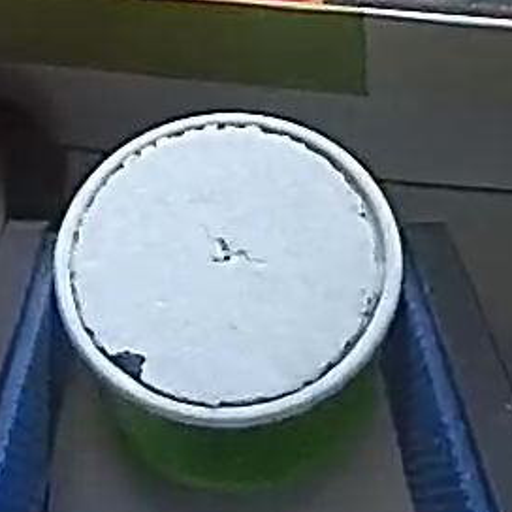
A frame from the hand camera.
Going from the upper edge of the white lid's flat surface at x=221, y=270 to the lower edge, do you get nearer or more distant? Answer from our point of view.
nearer
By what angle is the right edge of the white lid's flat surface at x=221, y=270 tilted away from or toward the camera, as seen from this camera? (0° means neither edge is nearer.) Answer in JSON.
{"direction": "toward", "degrees": 3}
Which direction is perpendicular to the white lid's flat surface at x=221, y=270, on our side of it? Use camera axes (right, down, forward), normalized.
(-0.03, -0.32, -0.95)
